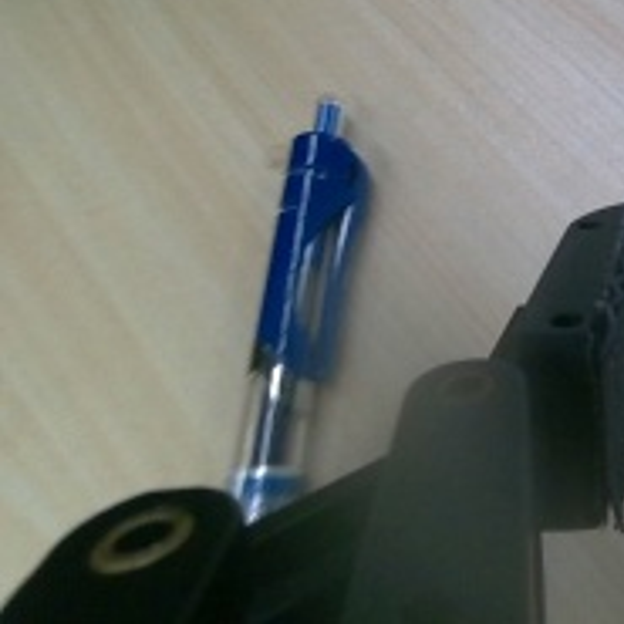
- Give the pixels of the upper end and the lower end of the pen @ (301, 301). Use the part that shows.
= (339, 101) and (260, 520)
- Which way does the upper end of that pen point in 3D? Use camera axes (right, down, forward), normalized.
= [0.13, -0.97, 0.21]
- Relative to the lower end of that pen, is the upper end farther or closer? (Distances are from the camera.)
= Farther.
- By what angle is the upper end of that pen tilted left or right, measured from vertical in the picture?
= 11° right.
